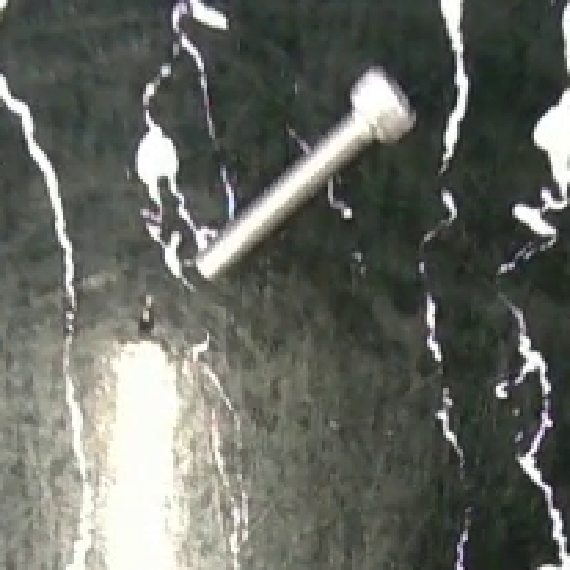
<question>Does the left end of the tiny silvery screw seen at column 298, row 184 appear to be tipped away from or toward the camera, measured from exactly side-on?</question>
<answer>away from the camera</answer>
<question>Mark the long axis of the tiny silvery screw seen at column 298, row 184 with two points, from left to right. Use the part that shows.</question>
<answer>column 201, row 273 and column 400, row 91</answer>
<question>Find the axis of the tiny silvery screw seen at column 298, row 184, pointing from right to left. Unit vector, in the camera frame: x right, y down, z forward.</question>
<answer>[-0.74, 0.62, 0.24]</answer>
